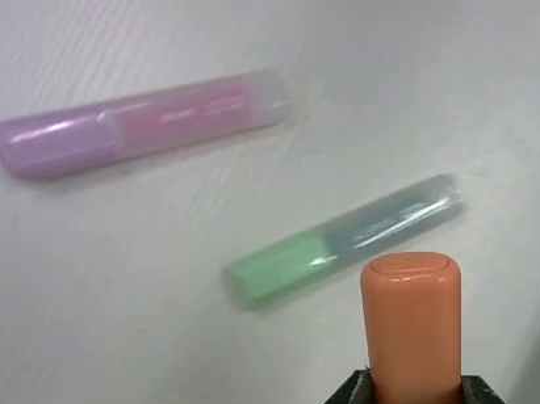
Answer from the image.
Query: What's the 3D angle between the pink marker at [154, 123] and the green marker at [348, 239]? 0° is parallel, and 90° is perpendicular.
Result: 6 degrees
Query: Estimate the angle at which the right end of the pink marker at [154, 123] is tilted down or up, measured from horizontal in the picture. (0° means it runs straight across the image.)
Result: up by 13 degrees
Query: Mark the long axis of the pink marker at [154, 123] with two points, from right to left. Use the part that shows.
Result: [284, 92] and [1, 158]
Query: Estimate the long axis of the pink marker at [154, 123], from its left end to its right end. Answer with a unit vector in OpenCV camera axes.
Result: [0.93, -0.31, 0.20]
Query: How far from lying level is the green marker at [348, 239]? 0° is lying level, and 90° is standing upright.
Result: 4 degrees
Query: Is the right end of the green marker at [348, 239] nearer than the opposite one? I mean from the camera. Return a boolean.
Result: false
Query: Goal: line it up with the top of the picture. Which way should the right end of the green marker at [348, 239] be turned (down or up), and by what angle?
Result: turn it down by 24 degrees
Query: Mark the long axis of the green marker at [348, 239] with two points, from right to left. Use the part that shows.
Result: [459, 189] and [234, 289]
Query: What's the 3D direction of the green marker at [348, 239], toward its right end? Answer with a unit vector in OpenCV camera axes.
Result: [0.91, -0.39, 0.14]
